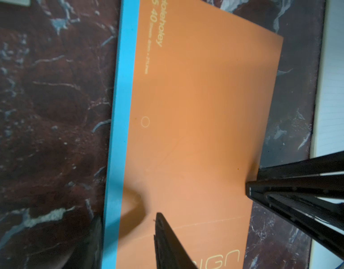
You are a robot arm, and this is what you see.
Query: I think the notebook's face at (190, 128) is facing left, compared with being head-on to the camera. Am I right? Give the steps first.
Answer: Normal (right, down, forward): [0.61, 0.11, -0.78]
Result: no
